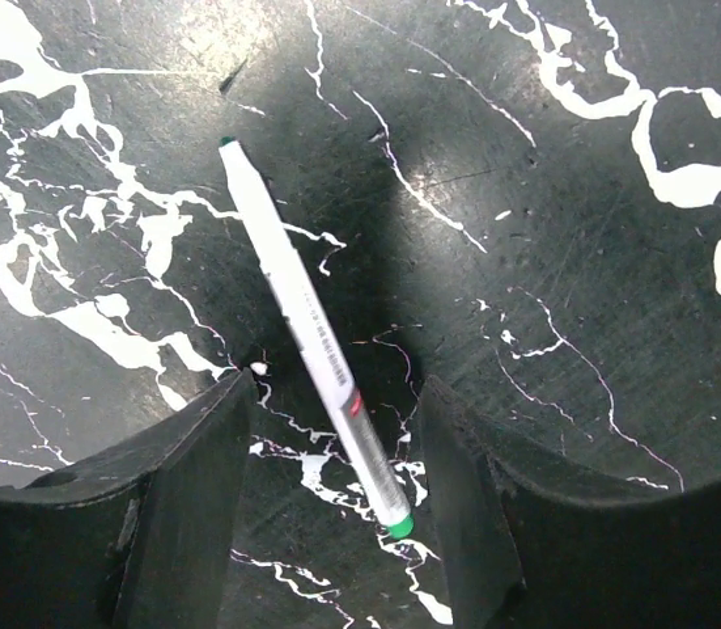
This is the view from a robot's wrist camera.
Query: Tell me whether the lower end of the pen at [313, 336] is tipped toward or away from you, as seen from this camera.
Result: away
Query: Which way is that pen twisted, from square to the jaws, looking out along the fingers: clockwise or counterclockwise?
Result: CCW
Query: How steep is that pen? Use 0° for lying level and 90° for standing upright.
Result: 2 degrees
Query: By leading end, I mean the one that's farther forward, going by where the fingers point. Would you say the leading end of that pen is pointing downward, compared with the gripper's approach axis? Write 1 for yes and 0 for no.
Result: 0
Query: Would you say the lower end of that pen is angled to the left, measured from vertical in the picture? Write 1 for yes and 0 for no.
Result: 0
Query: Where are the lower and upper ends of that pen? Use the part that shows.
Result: [402, 537] and [225, 137]
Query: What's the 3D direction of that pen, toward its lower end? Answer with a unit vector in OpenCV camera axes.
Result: [0.35, 0.87, 0.36]
